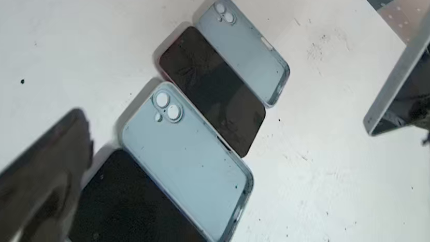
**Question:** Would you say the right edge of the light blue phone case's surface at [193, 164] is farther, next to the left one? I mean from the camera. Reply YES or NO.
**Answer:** YES

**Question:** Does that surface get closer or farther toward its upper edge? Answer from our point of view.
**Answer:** Farther.

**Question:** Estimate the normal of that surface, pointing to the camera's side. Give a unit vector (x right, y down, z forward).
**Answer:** x=0.49, y=-0.27, z=-0.83

